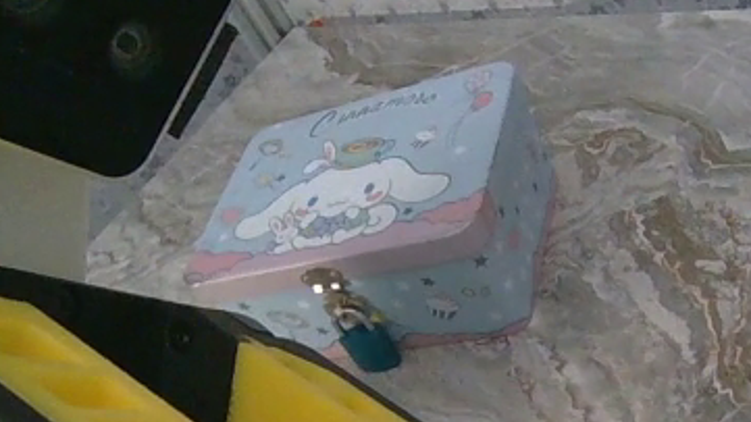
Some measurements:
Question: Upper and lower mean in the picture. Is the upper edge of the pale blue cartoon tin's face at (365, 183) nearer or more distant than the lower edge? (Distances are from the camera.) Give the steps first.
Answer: Normal (right, down, forward): [-0.48, -0.70, -0.54]
Result: More distant

